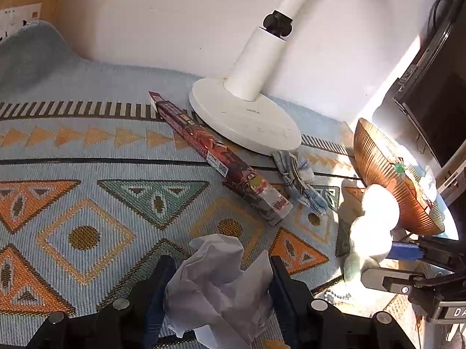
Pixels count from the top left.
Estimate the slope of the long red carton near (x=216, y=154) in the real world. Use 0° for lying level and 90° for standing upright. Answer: 0 degrees
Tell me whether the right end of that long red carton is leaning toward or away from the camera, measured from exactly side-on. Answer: toward
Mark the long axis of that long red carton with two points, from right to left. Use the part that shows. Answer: (x=283, y=218) and (x=148, y=93)
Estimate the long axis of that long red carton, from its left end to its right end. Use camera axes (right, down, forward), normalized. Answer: [0.70, 0.67, -0.23]
